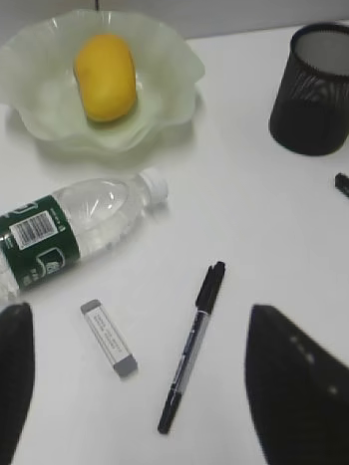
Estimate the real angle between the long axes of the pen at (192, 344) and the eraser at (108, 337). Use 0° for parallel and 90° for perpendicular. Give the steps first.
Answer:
Ends: upper (220, 261); lower (162, 433)
Axis, lower to upper (right, down, forward): (0.32, -0.78, 0.54)
Other ends: upper (87, 302); lower (130, 374)
Other axis, lower to upper: (-0.56, -0.70, 0.45)
Result: 53°.
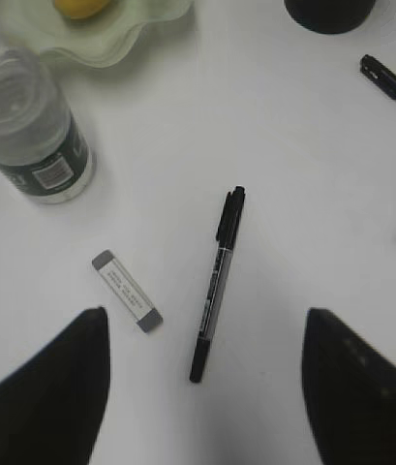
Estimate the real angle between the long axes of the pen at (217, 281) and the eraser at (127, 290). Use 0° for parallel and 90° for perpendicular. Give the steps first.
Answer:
Ends: upper (238, 186); lower (195, 382)
Axis, lower to upper (right, down, forward): (0.22, -0.95, 0.24)
Other ends: upper (99, 255); lower (156, 326)
Other axis, lower to upper: (-0.65, -0.73, 0.20)
Result: 53°.
